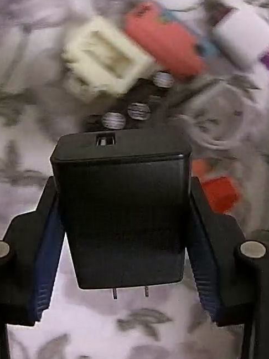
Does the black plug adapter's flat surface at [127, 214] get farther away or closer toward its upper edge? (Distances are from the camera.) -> Closer
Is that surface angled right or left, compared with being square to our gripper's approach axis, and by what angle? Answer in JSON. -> {"direction": "none", "degrees": 0}
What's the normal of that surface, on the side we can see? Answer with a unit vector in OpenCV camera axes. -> [0.05, 0.48, -0.88]
